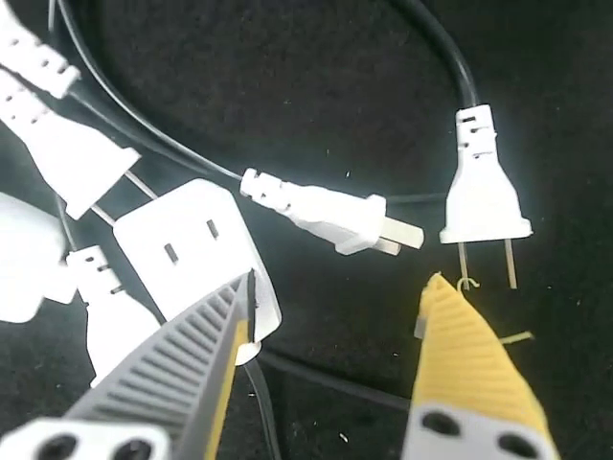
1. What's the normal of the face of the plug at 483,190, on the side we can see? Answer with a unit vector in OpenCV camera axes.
[0.01, 0.27, -0.96]
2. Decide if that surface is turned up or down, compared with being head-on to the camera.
Down.
